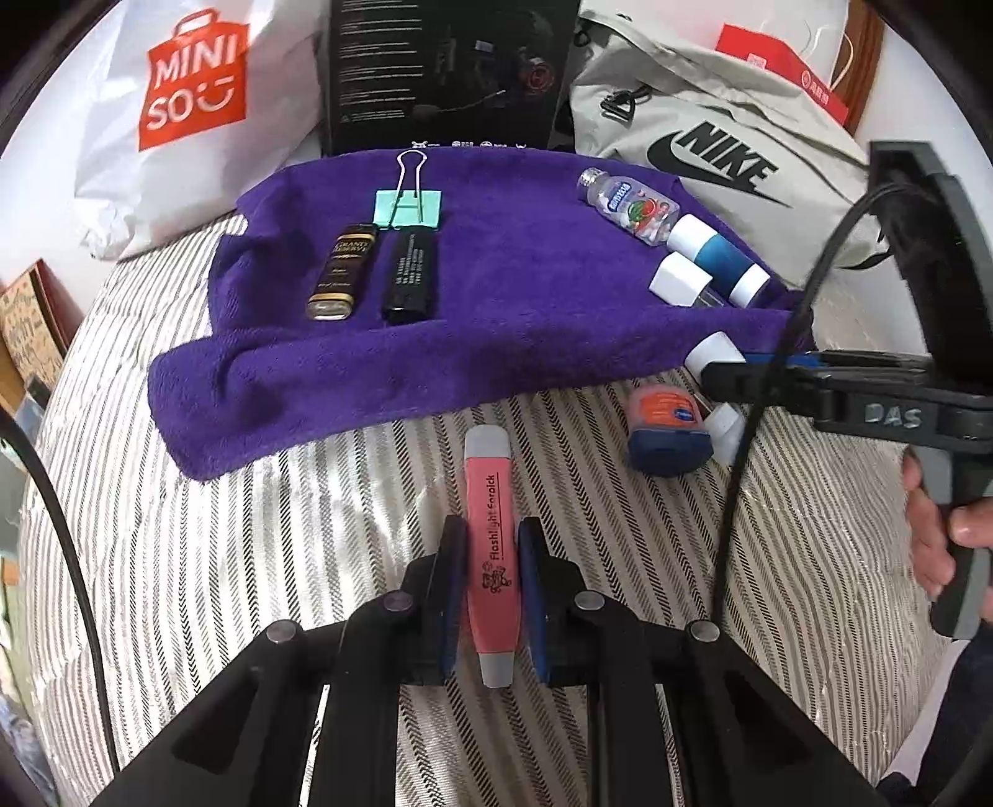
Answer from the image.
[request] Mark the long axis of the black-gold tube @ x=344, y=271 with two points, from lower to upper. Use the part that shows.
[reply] x=325, y=324 and x=366, y=221
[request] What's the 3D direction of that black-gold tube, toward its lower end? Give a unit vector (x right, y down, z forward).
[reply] x=0.03, y=0.84, z=-0.55
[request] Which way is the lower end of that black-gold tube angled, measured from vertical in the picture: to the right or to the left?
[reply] To the left
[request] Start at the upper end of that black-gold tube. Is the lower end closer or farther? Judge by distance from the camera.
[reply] Closer
